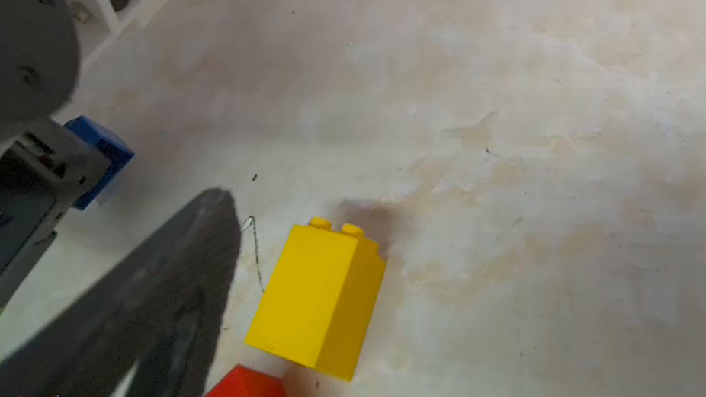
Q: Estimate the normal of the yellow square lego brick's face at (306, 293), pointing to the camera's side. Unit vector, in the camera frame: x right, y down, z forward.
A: [-0.43, -0.34, -0.83]
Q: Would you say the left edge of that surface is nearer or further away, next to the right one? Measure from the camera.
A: further away
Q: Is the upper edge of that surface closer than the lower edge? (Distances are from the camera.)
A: no
